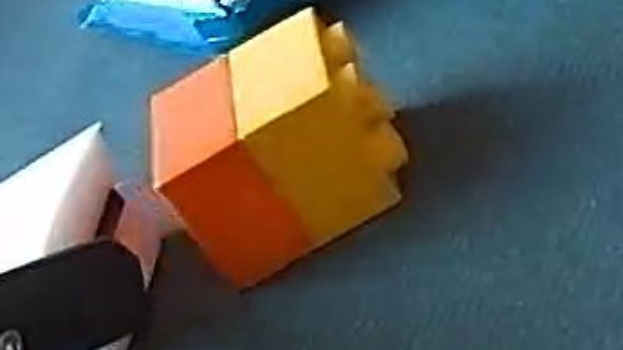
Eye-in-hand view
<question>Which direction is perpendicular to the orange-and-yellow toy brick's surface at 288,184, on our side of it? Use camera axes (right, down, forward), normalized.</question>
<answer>x=0.10, y=0.55, z=-0.83</answer>
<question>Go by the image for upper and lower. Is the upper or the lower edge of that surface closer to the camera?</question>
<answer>Upper</answer>
